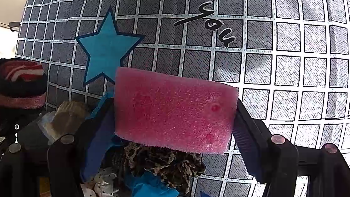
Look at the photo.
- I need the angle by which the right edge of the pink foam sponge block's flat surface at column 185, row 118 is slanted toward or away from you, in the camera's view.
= toward by 2 deg
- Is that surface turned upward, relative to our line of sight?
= no
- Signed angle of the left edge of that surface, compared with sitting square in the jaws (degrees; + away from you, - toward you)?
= 6
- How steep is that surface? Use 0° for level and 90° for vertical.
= 14 deg
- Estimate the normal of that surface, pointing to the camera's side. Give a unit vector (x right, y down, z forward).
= x=-0.09, y=0.19, z=-0.98
